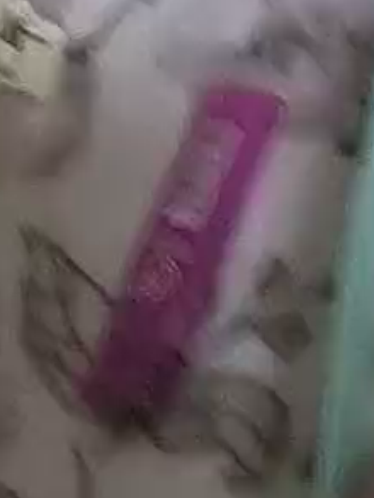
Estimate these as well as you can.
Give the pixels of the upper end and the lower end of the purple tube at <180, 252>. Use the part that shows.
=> <251, 83> and <116, 423>
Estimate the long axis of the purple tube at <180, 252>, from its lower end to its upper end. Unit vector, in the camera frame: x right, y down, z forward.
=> [0.34, -0.88, 0.34]
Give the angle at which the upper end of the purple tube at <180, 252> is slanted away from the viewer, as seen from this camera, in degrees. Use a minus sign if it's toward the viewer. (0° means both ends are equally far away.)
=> 20
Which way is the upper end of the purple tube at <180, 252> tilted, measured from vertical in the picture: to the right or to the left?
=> Right.
